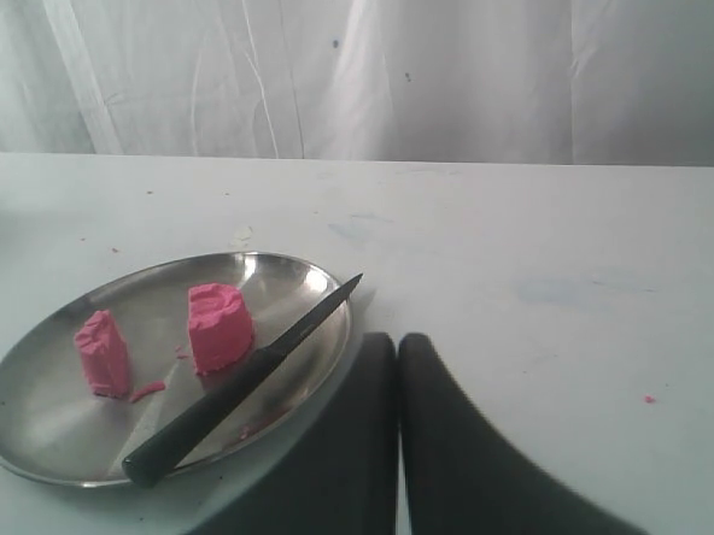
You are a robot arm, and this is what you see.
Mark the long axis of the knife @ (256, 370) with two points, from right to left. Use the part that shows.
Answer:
(362, 275) and (131, 481)
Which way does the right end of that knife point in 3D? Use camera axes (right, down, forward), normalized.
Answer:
(0.51, -0.43, 0.75)
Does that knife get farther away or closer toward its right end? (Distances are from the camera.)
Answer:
farther away
